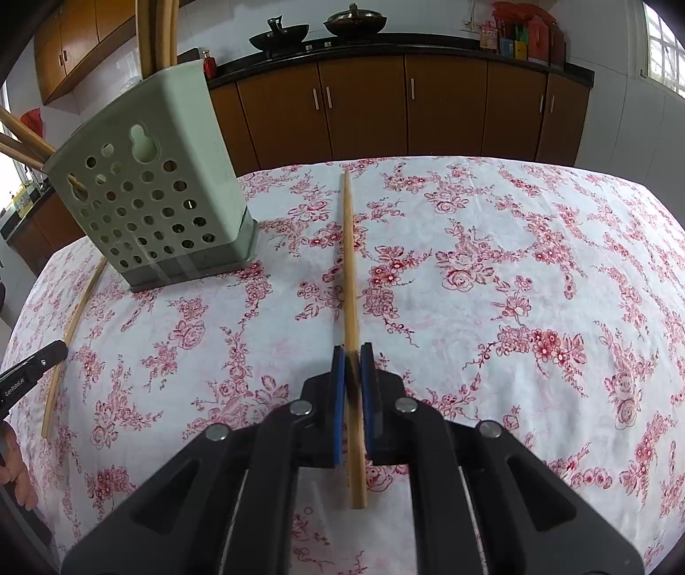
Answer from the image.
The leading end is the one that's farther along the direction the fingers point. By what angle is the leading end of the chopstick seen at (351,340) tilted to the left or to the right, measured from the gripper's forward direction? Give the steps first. Ends: upper (346,170); lower (358,508)
Axis, lower to upper (right, down, forward): x=-0.01, y=-0.77, z=0.63
Fingers: x=0.04, y=-0.25, z=0.97
Result: Left by 2 degrees
